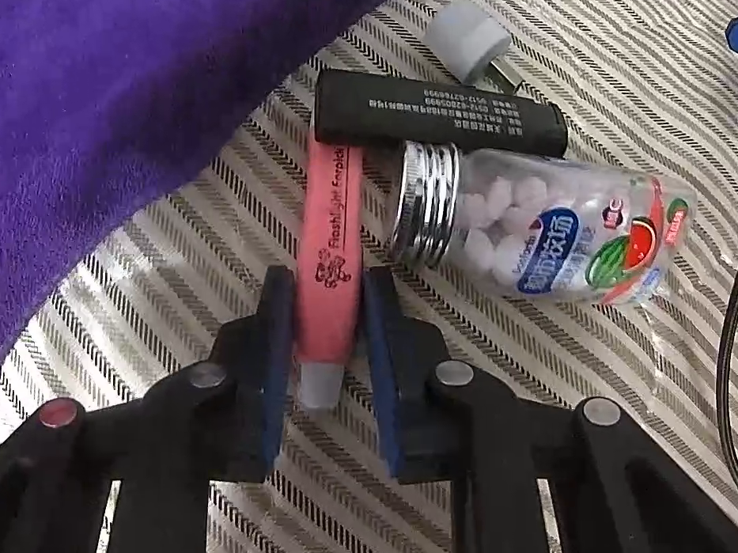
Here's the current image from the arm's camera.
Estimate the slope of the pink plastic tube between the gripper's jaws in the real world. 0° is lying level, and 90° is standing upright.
5 degrees
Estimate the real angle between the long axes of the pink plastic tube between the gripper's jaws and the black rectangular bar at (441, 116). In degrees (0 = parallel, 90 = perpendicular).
87 degrees
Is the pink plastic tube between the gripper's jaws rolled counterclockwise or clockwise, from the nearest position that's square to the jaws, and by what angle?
4 degrees CW
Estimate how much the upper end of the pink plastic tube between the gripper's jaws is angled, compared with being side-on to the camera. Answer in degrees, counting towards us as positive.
-8
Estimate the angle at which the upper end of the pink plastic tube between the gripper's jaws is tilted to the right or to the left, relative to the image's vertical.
3 degrees right
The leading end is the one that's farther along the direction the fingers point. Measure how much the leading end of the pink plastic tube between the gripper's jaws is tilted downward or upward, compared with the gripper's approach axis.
53 degrees up
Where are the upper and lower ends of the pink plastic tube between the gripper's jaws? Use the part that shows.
(337, 129) and (320, 414)
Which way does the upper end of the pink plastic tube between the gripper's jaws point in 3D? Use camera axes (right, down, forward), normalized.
(0.04, -0.99, 0.13)
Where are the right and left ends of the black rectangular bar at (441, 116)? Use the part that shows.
(569, 130) and (313, 104)
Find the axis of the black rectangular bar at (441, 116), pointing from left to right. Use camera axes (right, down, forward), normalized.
(0.96, 0.01, 0.27)
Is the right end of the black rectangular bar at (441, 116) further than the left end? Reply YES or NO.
YES
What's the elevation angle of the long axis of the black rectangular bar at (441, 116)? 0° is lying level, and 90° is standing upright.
8 degrees
